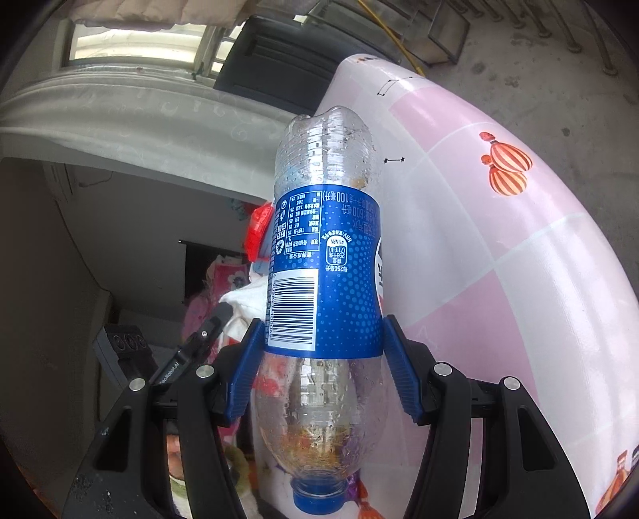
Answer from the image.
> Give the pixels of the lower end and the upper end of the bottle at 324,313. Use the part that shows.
318,514 and 330,106
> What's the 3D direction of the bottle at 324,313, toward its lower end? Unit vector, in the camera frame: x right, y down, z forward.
x=-0.03, y=0.96, z=-0.28
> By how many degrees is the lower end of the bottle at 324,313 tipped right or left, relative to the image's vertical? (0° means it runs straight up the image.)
2 deg left
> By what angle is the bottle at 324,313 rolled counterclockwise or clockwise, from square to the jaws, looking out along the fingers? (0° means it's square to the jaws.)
2 deg clockwise
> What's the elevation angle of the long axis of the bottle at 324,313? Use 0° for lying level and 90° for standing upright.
3 deg
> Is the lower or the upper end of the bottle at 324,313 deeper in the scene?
upper
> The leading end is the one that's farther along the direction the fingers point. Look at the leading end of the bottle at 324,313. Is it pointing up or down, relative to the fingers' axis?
up
